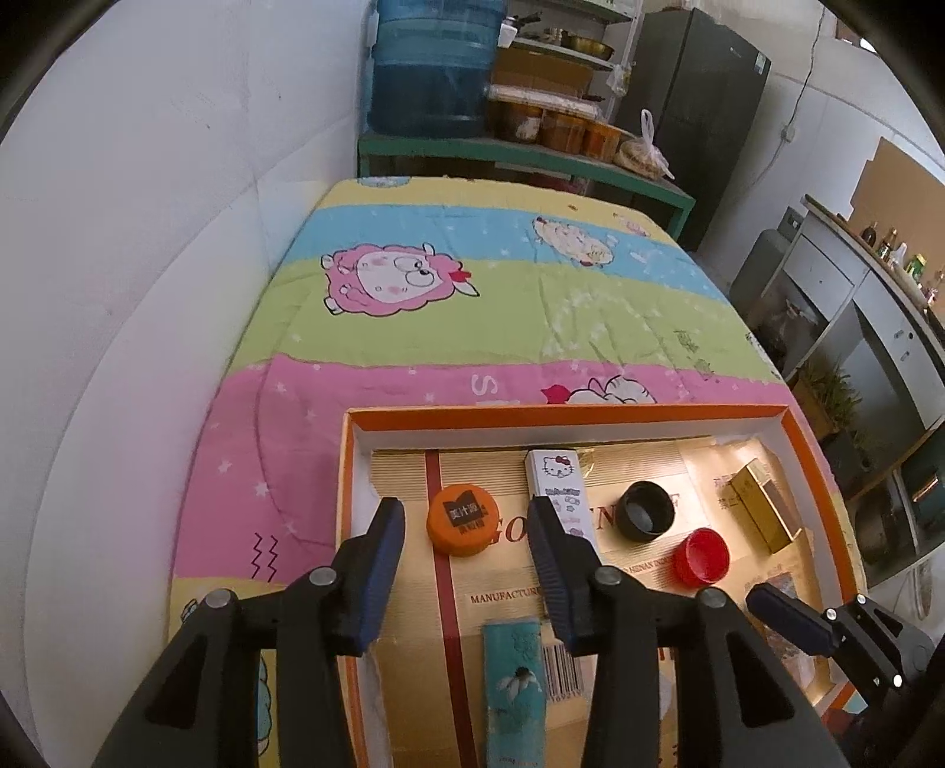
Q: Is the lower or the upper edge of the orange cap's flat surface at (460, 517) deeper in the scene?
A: upper
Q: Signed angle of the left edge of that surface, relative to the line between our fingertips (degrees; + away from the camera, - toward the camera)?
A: -6
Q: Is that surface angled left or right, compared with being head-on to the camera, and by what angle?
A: 6° right
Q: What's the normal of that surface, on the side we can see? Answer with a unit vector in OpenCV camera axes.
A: (0.12, -0.64, -0.76)
